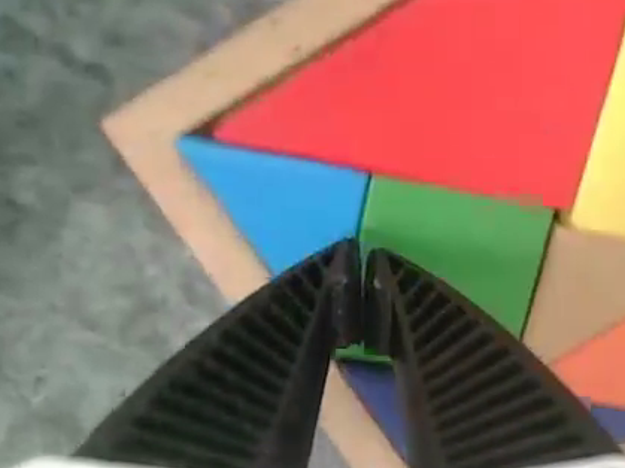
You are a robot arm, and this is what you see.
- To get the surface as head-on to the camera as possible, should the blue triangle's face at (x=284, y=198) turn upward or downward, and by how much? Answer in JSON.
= {"turn": "up", "degrees": 16}
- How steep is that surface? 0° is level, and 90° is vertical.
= 2 deg.
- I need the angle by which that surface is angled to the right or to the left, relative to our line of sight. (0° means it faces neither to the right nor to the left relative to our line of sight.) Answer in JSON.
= {"direction": "left", "degrees": 5}
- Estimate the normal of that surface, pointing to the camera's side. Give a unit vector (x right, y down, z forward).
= [-0.04, 0.32, -0.95]
